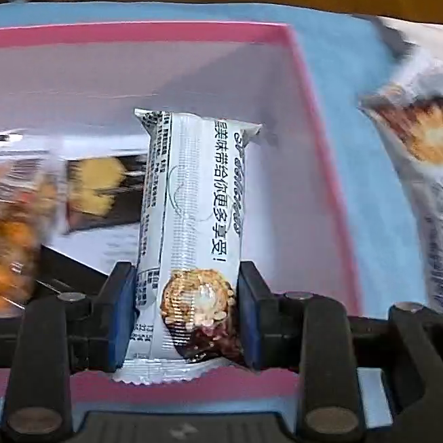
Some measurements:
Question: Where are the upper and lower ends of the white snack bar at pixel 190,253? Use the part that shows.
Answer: 206,115 and 173,390

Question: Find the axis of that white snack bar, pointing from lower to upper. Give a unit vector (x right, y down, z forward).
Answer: [0.08, -0.91, 0.40]

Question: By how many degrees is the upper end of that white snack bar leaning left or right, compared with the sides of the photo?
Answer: Right by 7 degrees.

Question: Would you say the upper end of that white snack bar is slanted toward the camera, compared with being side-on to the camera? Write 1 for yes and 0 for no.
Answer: 0

